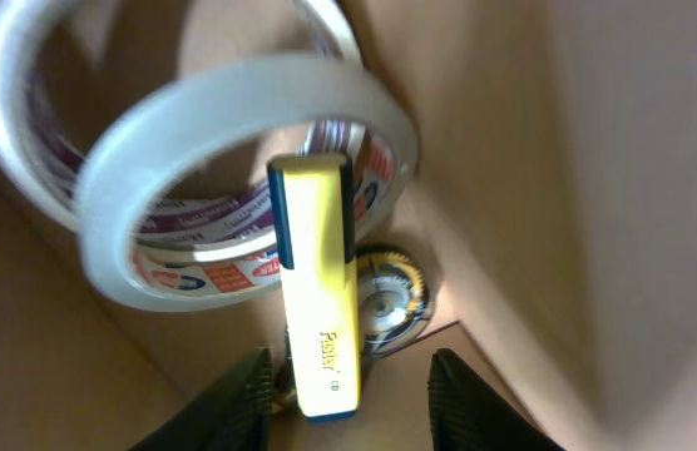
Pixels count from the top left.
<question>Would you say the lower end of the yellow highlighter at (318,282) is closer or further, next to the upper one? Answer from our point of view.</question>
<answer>further</answer>
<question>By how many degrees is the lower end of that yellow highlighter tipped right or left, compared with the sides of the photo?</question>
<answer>6° right</answer>
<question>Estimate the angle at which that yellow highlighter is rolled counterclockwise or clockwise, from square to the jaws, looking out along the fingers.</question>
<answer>3° counterclockwise</answer>
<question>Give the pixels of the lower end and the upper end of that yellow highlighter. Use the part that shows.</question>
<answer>(332,419) and (306,155)</answer>
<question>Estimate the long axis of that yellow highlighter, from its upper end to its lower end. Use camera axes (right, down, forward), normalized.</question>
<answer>[0.05, 0.88, 0.47]</answer>
